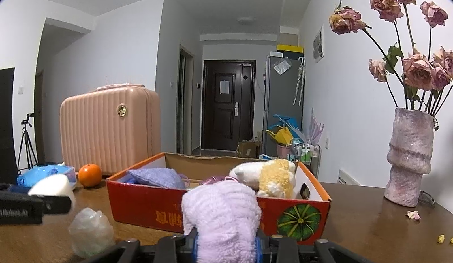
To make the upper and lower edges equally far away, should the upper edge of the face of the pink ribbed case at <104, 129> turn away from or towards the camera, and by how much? Turn it away from the camera by 7°.
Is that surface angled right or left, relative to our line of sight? Left.
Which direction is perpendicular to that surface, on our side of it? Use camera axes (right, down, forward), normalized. (-0.11, 0.09, -0.99)
